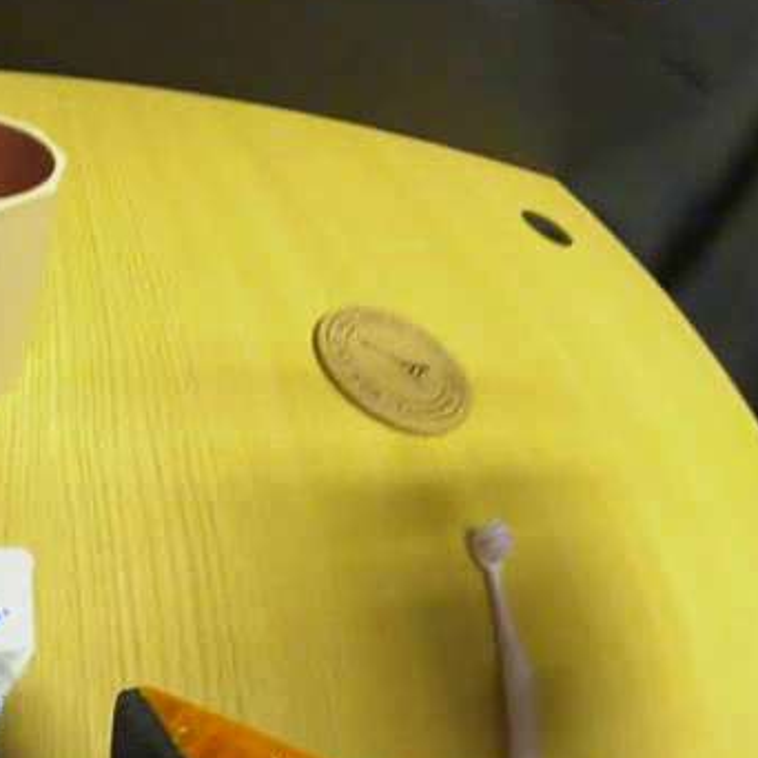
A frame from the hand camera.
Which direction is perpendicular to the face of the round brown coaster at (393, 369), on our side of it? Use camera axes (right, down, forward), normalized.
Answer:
[0.48, -0.64, -0.60]
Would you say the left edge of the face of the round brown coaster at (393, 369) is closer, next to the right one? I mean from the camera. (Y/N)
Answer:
Y
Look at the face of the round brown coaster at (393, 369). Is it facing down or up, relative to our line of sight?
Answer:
up
